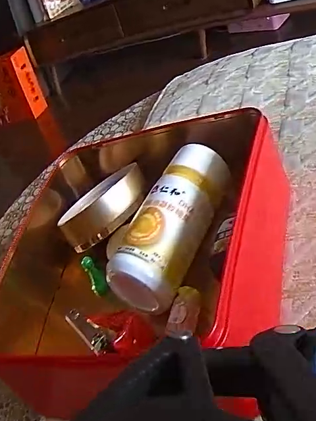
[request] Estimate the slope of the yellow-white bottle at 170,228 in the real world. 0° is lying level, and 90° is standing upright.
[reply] 1 degree
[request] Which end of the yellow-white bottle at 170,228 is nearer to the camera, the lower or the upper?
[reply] lower
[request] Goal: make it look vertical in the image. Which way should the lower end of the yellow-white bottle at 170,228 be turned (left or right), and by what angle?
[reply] turn it 29 degrees right
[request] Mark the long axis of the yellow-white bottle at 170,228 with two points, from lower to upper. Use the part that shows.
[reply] 130,307 and 216,151
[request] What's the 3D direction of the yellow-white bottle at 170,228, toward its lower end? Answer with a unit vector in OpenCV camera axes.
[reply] (-0.48, 0.71, -0.51)
